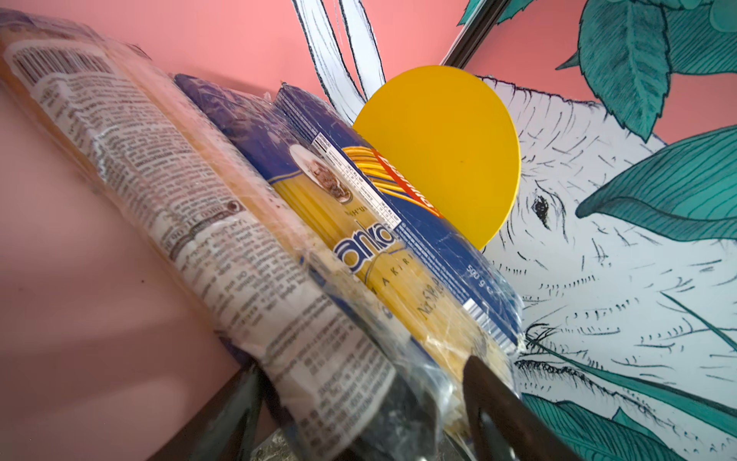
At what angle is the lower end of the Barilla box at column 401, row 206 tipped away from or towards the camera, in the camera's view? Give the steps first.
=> Ends: lower column 528, row 341; upper column 283, row 82
Axis, upper to lower (right, down, forward): (0.67, 0.71, -0.21)
Result: Towards by 15 deg.
